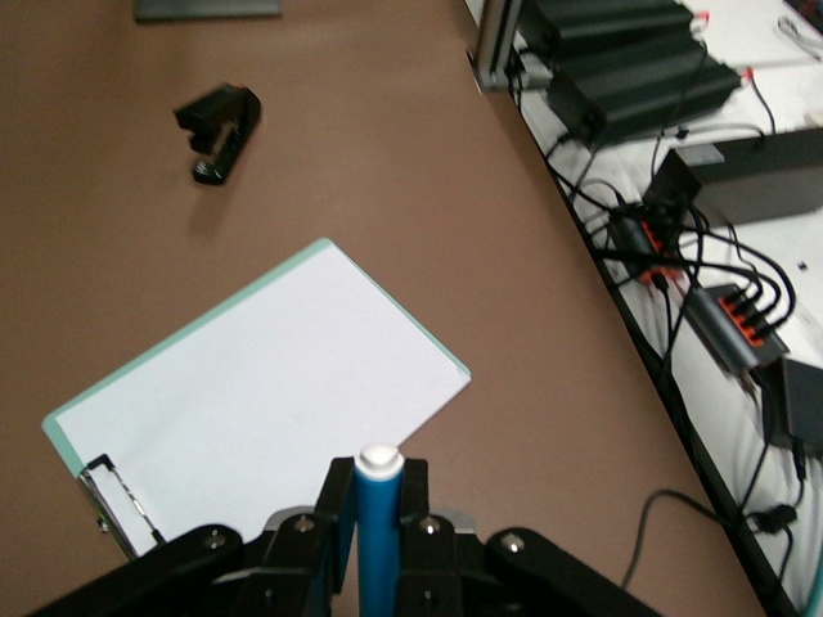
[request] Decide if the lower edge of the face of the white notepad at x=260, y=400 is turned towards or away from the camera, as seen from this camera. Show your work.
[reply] Normal (right, down, forward): (0.08, -0.53, -0.85)
Result: Towards
